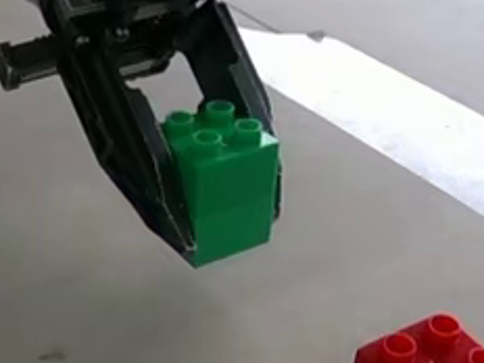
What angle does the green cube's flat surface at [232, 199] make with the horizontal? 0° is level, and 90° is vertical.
84°
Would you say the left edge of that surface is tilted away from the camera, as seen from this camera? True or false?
false
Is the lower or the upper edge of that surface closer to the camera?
the upper edge
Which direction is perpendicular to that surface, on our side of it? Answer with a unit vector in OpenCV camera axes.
x=0.50, y=0.40, z=-0.77
